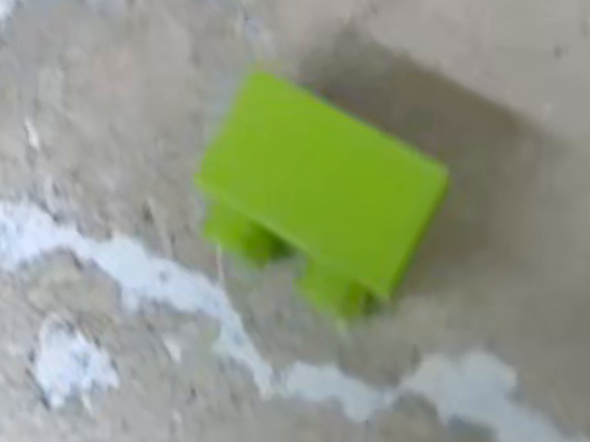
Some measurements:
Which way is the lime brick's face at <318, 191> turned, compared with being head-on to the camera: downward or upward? Up
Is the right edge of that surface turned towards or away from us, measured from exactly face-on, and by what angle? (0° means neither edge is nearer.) 4 degrees towards
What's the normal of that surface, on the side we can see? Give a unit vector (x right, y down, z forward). x=-0.09, y=-0.13, z=-0.99
